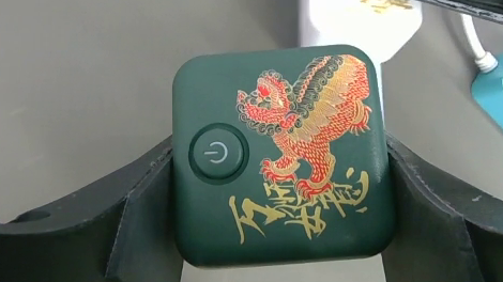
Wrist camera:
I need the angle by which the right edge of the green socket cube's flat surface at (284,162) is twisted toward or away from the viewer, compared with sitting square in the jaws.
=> toward by 1°
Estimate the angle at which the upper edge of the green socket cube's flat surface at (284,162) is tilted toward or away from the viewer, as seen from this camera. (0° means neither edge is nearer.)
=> away by 6°
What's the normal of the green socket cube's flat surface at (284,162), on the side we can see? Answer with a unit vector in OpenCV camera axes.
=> x=-0.10, y=-0.16, z=-0.98
